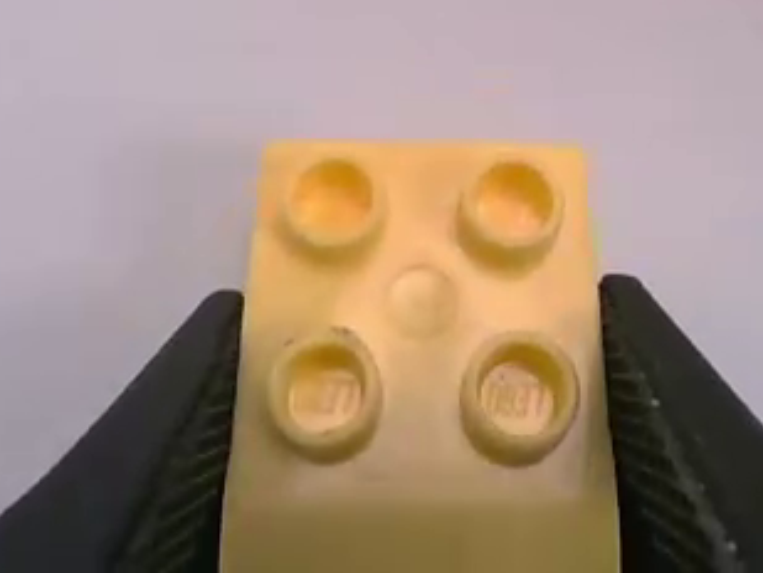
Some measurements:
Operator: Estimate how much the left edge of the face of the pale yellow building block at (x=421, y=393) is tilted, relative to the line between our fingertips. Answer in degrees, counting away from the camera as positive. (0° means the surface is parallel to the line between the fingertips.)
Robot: 0
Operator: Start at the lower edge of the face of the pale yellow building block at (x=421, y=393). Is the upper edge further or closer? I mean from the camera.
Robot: Further
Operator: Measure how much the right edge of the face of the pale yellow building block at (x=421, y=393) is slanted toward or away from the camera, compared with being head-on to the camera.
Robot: 0°
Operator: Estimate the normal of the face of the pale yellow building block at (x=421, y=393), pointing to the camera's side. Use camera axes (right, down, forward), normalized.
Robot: (-0.04, -0.28, -0.96)
